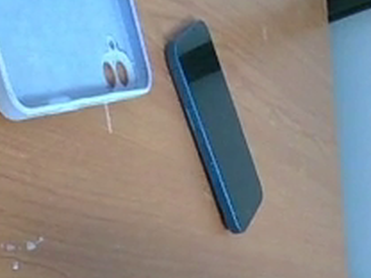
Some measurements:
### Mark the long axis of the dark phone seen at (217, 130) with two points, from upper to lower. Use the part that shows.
(179, 27) and (253, 229)

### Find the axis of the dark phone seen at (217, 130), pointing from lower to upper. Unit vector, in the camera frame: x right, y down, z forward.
(-0.37, -0.89, -0.26)

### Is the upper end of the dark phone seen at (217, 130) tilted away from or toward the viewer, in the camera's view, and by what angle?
toward by 16 degrees

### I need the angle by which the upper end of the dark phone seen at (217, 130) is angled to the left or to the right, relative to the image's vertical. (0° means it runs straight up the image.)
left by 20 degrees

